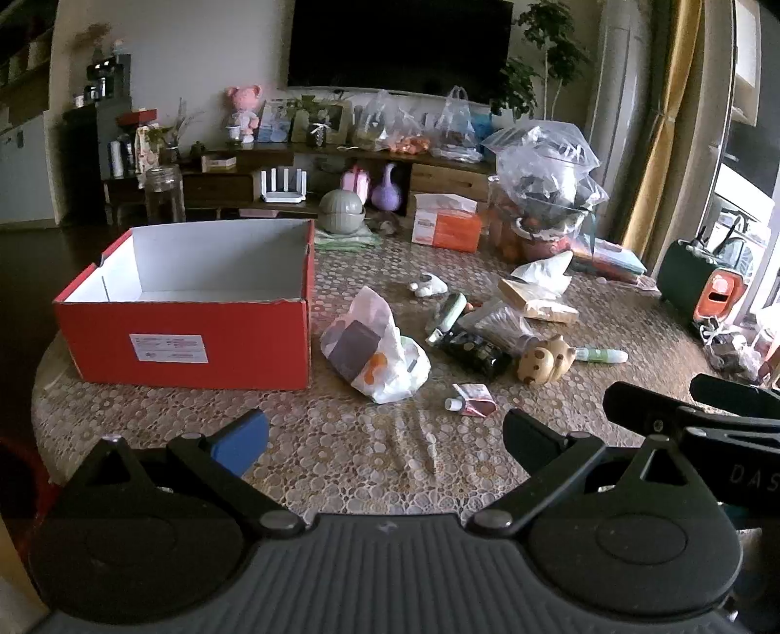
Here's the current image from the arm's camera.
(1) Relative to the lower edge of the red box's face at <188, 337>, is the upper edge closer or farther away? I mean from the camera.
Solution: Closer
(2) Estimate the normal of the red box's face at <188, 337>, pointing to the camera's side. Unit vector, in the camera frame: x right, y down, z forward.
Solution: x=0.16, y=0.51, z=-0.85
